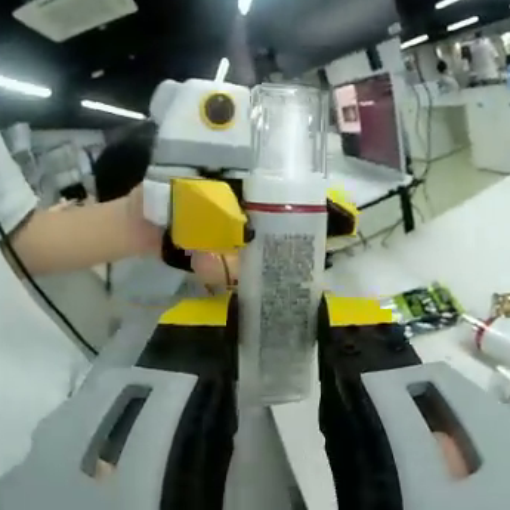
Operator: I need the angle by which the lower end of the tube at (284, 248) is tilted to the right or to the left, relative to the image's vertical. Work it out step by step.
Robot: Ends: lower (273, 408); upper (292, 85)
Result: 3 degrees to the left.
